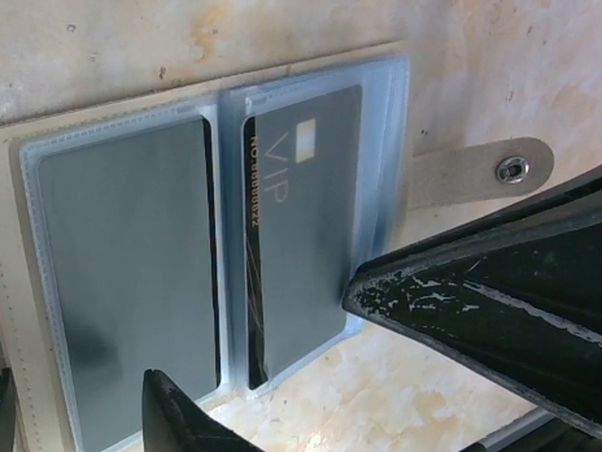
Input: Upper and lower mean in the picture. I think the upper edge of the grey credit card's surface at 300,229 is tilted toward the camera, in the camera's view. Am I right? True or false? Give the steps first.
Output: Normal (right, down, forward): x=0.77, y=0.17, z=-0.62
Result: True.
